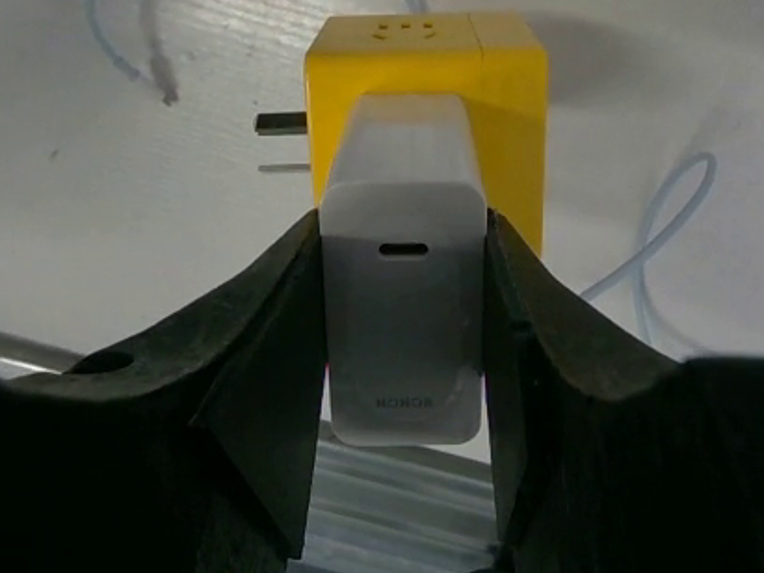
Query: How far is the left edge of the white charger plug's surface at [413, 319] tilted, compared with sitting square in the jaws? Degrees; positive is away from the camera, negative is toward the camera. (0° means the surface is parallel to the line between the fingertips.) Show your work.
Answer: Normal (right, down, forward): x=-0.04, y=0.49, z=-0.87
Line between the fingertips: x=1.00, y=0.01, z=-0.08
Result: -2
